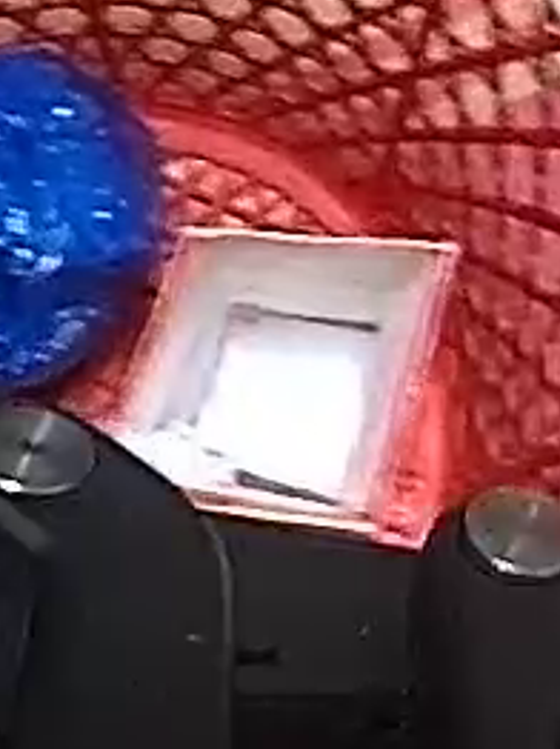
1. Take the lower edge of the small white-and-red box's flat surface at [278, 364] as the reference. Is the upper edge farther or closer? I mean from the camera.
farther
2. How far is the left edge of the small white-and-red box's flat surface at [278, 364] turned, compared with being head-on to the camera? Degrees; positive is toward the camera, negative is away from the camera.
-2
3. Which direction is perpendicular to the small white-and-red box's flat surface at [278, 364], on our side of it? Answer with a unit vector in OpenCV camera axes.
[-0.04, -0.17, -0.98]
